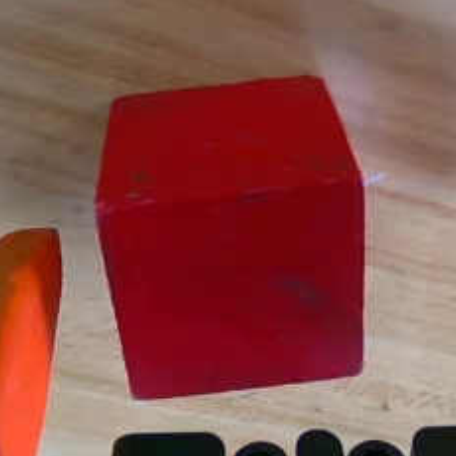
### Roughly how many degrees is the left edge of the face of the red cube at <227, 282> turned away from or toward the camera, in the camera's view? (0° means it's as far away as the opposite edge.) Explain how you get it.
Normal (right, down, forward): x=0.07, y=0.54, z=-0.84
Result: 5 deg toward the camera.

